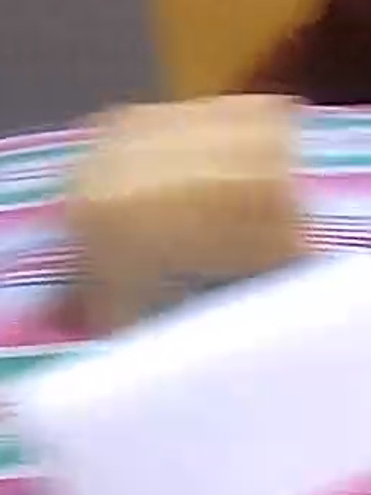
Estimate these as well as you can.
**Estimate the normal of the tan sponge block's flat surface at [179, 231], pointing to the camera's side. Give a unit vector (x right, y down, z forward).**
x=0.10, y=0.43, z=-0.90

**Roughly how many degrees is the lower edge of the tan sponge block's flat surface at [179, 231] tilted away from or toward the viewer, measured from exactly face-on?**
25 deg away from the viewer.

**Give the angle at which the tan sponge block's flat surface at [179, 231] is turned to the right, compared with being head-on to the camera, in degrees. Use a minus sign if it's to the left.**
6

